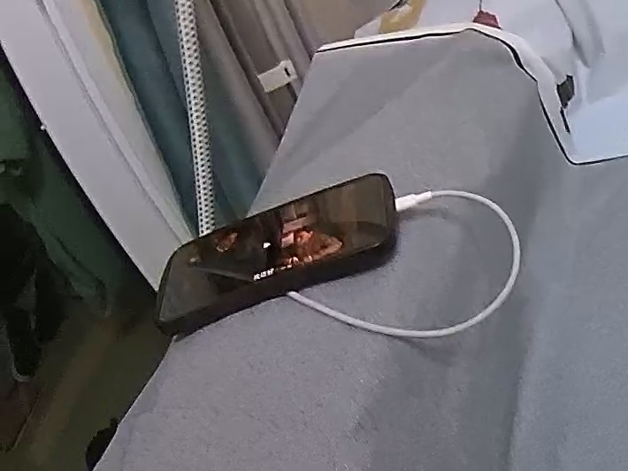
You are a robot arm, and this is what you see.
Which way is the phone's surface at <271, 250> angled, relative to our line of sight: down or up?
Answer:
up
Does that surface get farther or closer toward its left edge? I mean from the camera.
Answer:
farther
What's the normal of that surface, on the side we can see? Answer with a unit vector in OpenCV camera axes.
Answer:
(-0.38, -0.74, -0.56)
